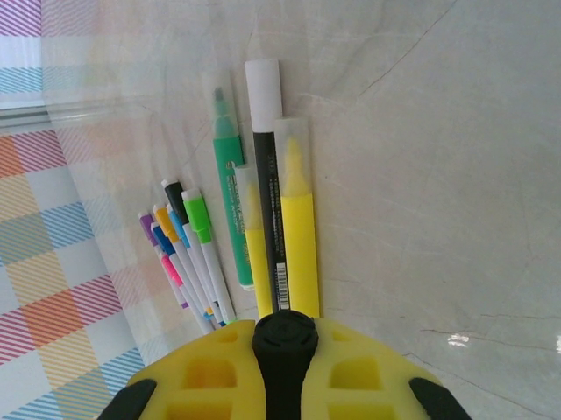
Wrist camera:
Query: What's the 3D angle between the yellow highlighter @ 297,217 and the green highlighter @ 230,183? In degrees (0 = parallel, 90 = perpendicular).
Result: 4 degrees.
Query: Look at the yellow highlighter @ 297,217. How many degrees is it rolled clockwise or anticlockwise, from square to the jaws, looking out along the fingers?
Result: Anticlockwise by 5 degrees.
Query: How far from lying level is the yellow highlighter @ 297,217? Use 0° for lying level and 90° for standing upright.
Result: 1 degree.
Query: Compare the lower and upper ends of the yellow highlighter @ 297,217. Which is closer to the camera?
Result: Upper.
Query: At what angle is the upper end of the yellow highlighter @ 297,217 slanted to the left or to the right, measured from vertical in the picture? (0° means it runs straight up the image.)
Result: Left by 5 degrees.
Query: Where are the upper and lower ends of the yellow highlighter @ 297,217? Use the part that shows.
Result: 289,118 and 305,318
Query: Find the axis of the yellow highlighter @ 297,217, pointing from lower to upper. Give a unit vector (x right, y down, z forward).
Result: [-0.09, -0.95, -0.31]
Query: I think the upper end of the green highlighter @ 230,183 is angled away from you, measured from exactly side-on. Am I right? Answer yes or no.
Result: No.
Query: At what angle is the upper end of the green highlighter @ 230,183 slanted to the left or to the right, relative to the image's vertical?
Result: Left by 7 degrees.
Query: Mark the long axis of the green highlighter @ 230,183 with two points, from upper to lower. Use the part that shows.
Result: 216,70 and 244,291
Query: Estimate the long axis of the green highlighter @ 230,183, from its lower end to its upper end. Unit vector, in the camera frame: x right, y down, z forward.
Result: [-0.09, -0.96, -0.25]
